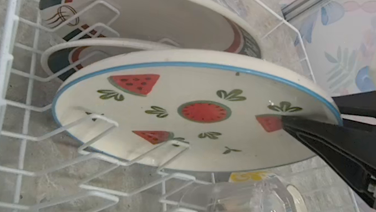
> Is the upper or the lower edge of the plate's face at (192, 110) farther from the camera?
lower
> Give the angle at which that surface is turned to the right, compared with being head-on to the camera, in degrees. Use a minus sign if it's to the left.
-2
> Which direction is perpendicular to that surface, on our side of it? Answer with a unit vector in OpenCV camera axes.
(-0.02, 0.88, -0.47)
